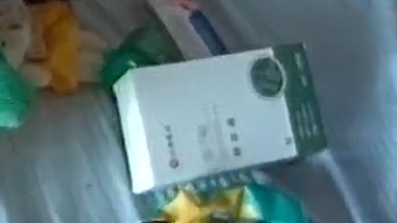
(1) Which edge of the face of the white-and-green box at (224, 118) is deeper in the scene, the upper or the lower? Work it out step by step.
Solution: Normal (right, down, forward): [0.40, -0.24, -0.88]
Result: upper
